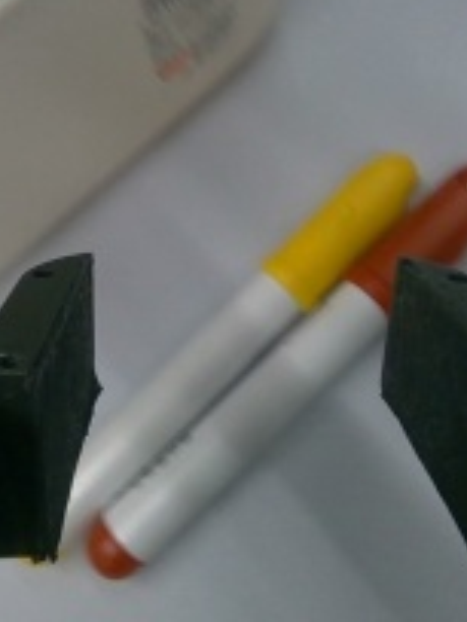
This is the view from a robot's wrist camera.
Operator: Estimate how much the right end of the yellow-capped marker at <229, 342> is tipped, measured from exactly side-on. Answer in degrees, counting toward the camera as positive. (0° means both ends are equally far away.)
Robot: -3
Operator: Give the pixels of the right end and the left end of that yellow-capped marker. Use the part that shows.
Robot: <411, 160> and <42, 528>
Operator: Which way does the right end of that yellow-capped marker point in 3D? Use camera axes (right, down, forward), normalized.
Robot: [0.71, -0.70, 0.09]
